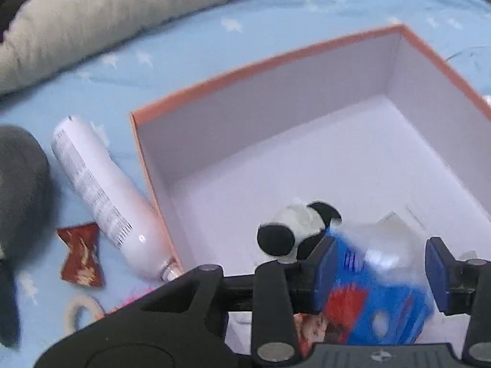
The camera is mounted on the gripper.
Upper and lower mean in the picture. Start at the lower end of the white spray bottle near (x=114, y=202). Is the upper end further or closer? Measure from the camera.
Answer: further
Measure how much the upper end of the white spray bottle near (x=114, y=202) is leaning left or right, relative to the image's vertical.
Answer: left by 33 deg
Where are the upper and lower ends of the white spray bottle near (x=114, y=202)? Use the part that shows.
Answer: (x=66, y=117) and (x=173, y=281)
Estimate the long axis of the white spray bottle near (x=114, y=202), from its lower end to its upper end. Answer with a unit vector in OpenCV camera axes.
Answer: x=-0.67, y=-0.65, z=0.36
